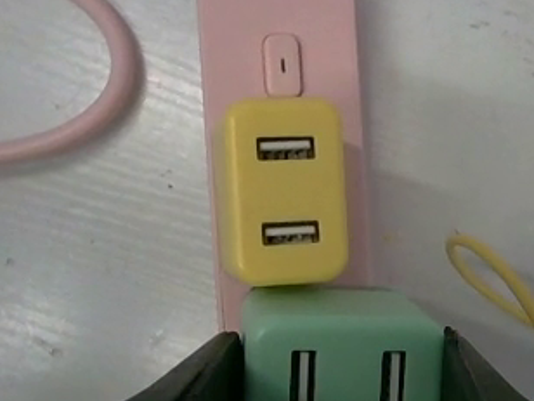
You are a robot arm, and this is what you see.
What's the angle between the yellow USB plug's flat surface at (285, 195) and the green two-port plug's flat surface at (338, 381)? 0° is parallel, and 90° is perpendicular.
8 degrees
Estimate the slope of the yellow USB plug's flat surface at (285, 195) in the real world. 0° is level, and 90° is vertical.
12 degrees
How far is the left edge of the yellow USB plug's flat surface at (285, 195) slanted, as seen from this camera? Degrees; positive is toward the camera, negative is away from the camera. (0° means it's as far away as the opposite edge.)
3
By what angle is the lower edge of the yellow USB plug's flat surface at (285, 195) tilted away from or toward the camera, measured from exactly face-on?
3 degrees toward
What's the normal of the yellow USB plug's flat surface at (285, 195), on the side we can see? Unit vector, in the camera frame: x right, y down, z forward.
(0.02, -0.04, -1.00)
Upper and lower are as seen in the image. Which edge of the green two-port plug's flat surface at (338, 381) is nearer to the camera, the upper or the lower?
upper
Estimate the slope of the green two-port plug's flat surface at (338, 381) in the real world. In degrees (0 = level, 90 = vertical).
10 degrees
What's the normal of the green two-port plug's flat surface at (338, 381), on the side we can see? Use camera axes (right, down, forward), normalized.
(-0.05, 0.08, -1.00)
